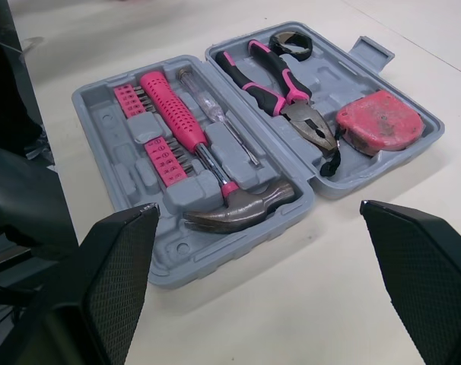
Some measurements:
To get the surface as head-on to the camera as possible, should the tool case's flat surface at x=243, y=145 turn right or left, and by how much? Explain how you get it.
Normal (right, down, forward): x=-0.03, y=-0.61, z=-0.79
Result: 0 degrees.
